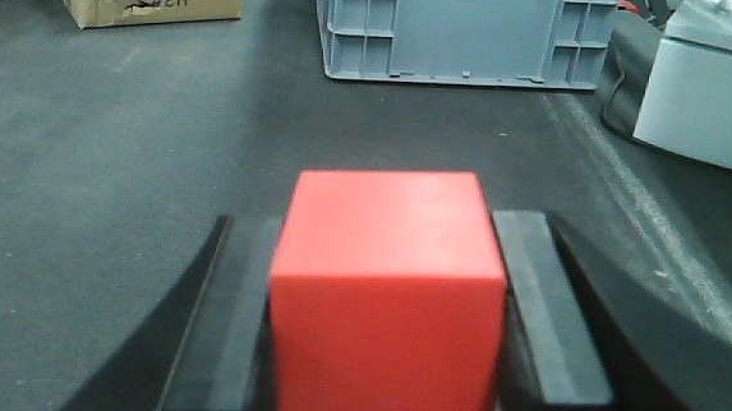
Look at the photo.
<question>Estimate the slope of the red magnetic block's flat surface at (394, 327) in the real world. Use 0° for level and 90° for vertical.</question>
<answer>83°.</answer>
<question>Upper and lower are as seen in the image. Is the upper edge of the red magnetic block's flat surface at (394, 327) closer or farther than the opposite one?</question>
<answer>Closer.</answer>
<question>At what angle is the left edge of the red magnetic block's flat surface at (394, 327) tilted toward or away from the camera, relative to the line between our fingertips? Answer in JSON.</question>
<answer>{"direction": "away", "degrees": 1}</answer>
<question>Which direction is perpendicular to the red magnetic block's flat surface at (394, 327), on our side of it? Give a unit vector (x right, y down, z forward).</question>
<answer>(-0.03, 0.46, -0.89)</answer>
